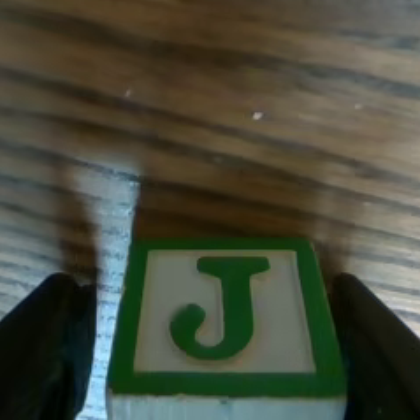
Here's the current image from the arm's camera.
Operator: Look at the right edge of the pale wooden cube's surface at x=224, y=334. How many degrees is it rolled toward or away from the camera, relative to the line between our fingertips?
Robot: 1° toward
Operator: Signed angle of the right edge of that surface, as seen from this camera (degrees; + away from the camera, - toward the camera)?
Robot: 3
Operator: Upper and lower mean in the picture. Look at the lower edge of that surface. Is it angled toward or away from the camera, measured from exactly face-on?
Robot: toward
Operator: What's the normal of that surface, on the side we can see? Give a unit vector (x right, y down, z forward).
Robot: [0.02, -0.73, -0.68]
